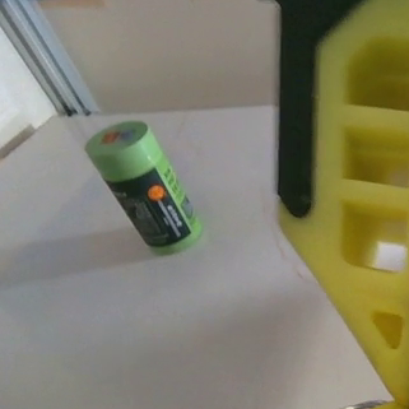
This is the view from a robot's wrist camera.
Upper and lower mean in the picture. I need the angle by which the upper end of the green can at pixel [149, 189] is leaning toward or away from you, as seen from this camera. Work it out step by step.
Ends: upper [113, 125]; lower [182, 249]
Axis, lower to upper (right, down, forward): [-0.34, -0.78, -0.52]
Result: 28 degrees toward
